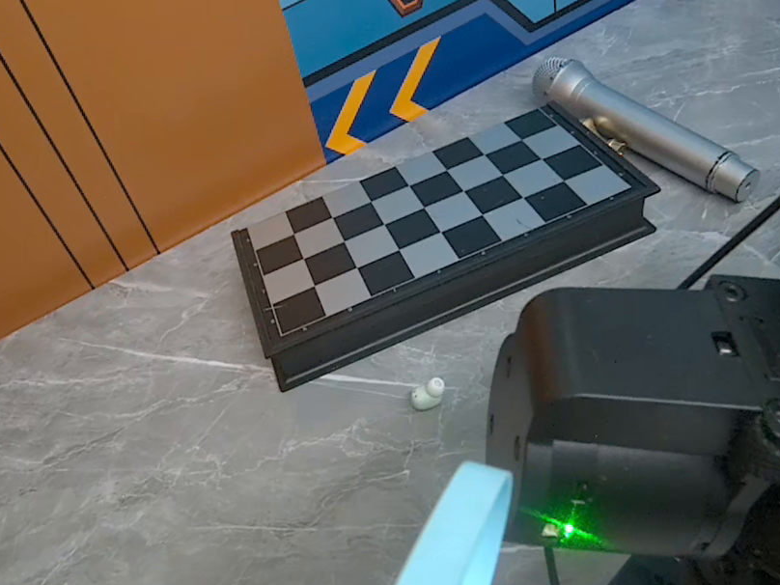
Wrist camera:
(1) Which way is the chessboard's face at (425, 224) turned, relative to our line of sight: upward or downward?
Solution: up
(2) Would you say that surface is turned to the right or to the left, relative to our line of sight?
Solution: left
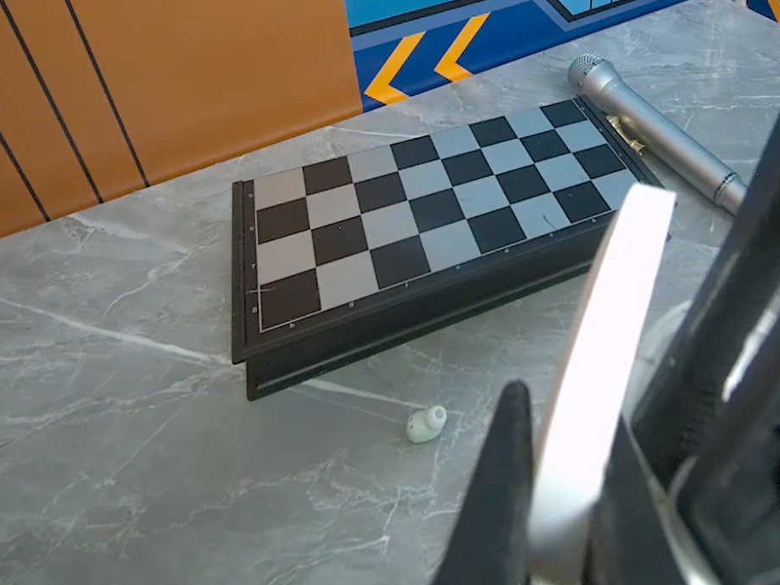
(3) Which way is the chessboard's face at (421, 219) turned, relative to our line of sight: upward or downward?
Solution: up
